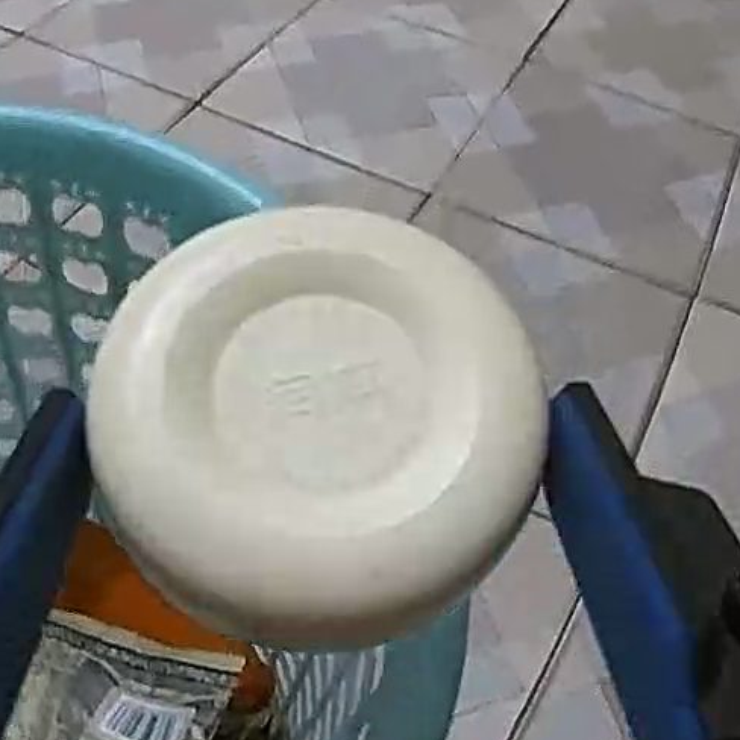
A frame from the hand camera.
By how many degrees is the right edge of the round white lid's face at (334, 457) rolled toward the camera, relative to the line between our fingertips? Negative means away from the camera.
-2
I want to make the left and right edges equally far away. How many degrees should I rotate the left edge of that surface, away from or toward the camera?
Turn it away from the camera by 3 degrees
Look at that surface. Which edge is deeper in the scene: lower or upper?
Upper
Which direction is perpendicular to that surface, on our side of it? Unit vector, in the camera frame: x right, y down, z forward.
(0.08, -0.52, -0.85)
